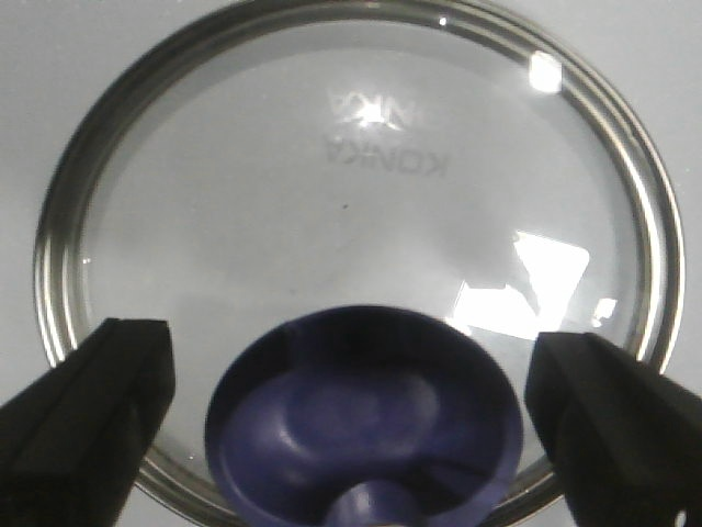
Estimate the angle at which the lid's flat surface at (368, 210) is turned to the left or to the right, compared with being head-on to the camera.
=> 2° to the right
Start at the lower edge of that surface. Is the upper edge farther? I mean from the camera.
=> no
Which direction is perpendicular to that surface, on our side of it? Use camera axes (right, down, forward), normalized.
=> x=0.01, y=0.37, z=-0.93
